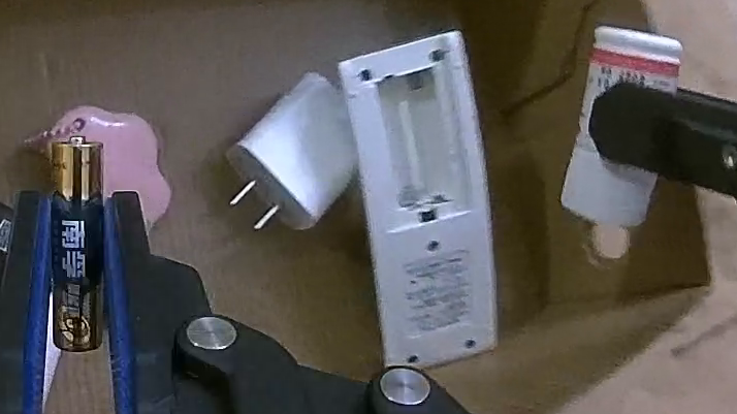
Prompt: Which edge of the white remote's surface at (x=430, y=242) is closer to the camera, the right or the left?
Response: The left edge.

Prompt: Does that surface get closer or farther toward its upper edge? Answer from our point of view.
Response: Closer.

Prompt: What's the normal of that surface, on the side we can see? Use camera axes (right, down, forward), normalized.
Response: (0.17, 0.25, -0.95)

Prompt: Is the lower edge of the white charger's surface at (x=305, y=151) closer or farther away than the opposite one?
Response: Closer.

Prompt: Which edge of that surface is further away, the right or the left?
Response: The right edge.

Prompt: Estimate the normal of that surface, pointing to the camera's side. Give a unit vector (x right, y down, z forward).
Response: (0.46, -0.13, -0.88)

